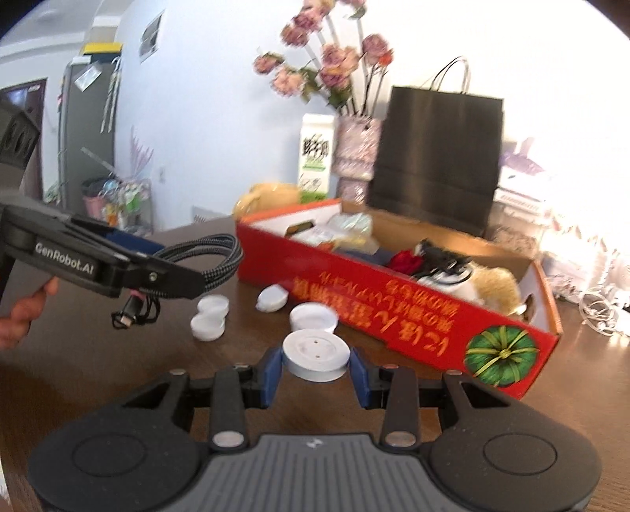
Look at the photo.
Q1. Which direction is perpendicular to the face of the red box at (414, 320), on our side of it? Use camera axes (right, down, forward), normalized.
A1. x=-0.57, y=0.29, z=-0.77

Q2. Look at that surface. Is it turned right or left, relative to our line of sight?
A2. left

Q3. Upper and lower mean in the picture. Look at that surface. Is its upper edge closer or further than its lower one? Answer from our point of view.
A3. closer

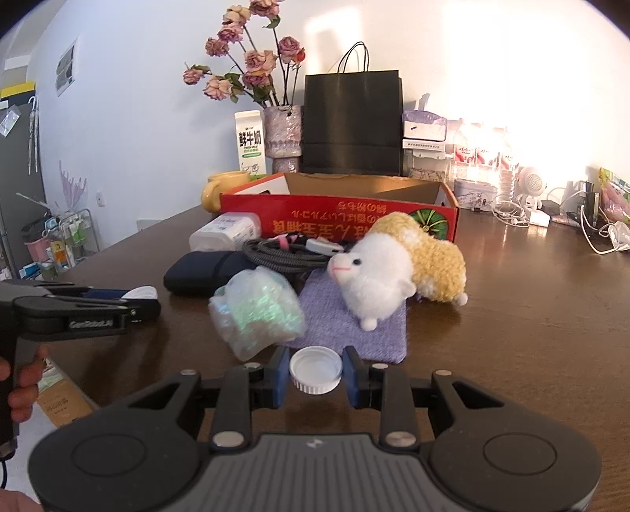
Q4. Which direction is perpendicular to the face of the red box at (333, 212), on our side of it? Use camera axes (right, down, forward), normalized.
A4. x=-0.31, y=0.42, z=-0.85

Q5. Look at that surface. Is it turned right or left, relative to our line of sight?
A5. left

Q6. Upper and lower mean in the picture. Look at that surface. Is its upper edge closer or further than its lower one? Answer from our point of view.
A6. closer

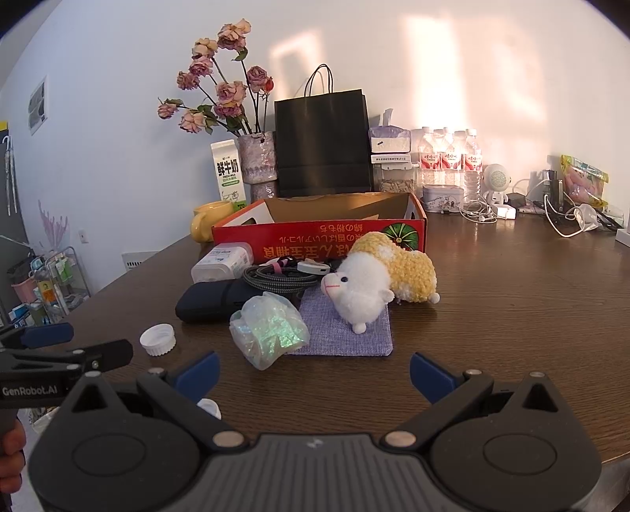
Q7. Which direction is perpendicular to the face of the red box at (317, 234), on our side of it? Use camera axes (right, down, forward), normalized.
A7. x=-0.21, y=0.40, z=-0.89

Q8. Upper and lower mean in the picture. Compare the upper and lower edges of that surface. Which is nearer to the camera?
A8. upper

